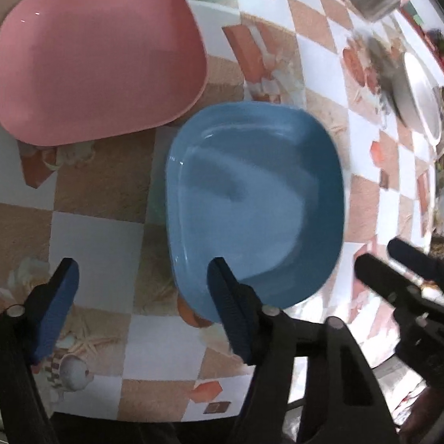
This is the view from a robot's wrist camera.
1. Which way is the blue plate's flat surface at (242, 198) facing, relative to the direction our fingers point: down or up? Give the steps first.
Normal (right, down, forward): [0.38, 0.14, -0.92]
Fingers: [-0.32, -0.35, 0.88]
Result: Up.
